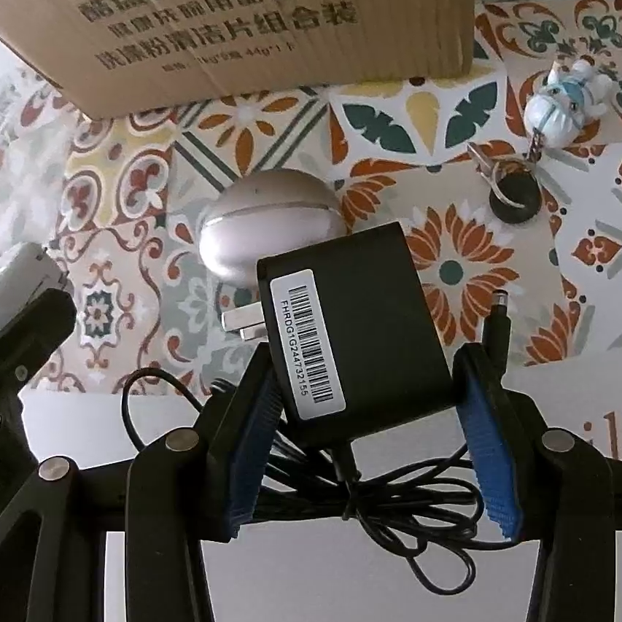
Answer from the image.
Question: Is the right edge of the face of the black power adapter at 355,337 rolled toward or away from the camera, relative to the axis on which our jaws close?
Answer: toward

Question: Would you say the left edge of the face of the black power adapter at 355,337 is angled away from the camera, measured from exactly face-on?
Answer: yep

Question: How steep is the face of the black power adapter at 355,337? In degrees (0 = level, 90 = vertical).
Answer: 8°

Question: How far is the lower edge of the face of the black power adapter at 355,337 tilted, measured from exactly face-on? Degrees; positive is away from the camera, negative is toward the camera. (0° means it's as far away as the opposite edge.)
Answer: -14

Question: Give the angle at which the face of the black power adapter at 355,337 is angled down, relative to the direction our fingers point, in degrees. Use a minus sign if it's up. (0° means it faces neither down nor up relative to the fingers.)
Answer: -40

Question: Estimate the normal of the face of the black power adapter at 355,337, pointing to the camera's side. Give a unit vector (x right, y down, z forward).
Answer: x=-0.27, y=-0.29, z=-0.92

